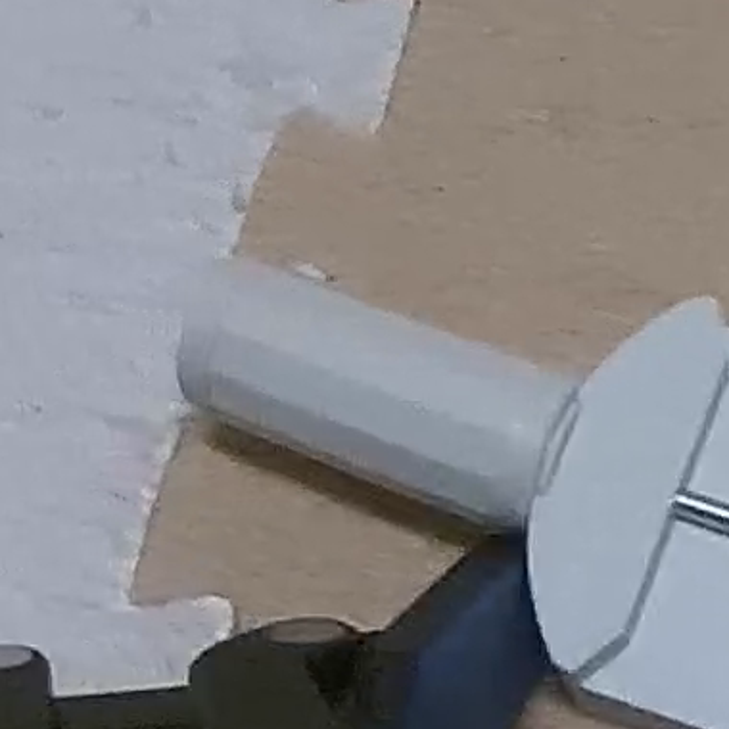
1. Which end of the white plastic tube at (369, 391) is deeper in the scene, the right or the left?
The left end.
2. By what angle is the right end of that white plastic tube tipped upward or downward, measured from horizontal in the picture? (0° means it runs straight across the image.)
Downward by 23°.
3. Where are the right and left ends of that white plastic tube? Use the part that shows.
(551, 467) and (189, 312)
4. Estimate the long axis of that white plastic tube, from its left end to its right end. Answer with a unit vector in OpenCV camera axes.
(0.79, 0.32, -0.52)
